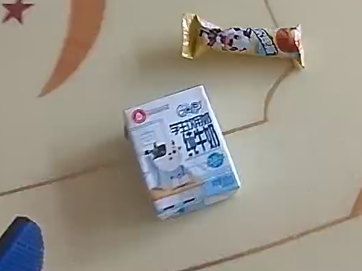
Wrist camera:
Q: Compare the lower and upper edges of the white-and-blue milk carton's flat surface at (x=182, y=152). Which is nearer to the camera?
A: lower
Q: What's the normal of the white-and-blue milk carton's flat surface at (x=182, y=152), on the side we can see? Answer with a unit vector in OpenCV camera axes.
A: (-0.05, -0.27, -0.96)
